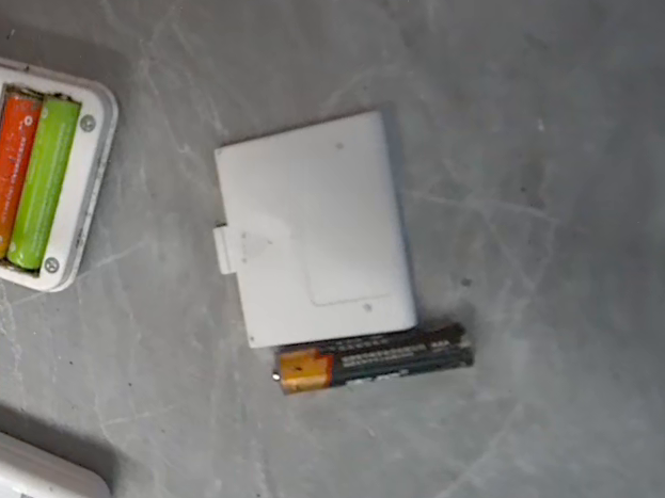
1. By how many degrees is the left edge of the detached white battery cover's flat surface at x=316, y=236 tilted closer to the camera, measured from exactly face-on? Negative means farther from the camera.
2
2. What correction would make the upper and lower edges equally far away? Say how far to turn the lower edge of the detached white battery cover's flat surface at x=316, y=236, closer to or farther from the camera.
turn it closer to the camera by 6 degrees
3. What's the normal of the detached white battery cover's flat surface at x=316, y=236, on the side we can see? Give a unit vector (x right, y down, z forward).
(0.06, 0.11, -0.99)
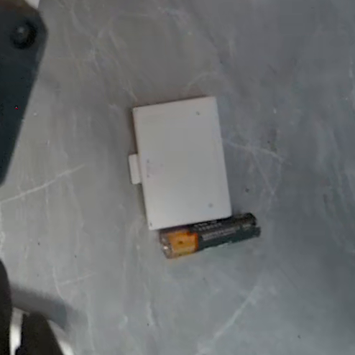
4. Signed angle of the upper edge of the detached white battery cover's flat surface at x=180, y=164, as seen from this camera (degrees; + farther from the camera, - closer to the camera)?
-9
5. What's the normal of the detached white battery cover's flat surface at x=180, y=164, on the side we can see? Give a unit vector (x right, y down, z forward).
(0.44, 0.16, -0.88)
